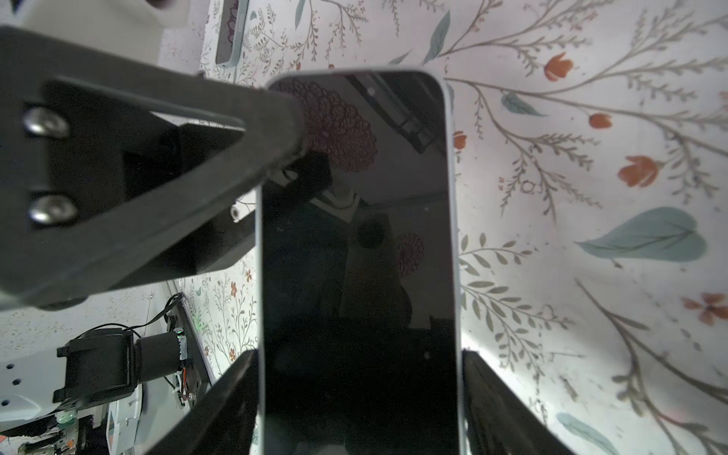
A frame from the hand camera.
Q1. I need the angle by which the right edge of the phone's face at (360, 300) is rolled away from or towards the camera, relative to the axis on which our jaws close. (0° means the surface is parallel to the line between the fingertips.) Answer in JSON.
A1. {"direction": "towards", "degrees": 4}

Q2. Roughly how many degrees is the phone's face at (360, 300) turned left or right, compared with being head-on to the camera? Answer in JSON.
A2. {"direction": "left", "degrees": 4}

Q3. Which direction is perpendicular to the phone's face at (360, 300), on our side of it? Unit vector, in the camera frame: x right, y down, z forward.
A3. [-0.05, -0.04, -1.00]

